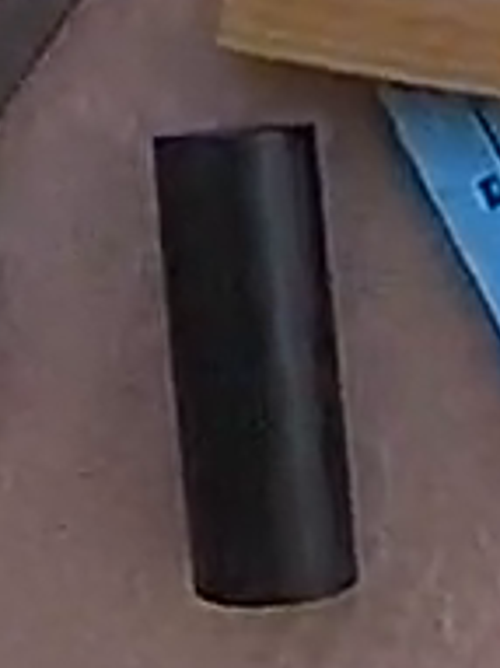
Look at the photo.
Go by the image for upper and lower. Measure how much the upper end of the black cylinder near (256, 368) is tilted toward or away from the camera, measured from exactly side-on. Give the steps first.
Ends: upper (231, 126); lower (283, 608)
Axis, lower to upper (right, down, forward): (-0.10, -0.98, -0.15)
Result: 10° toward

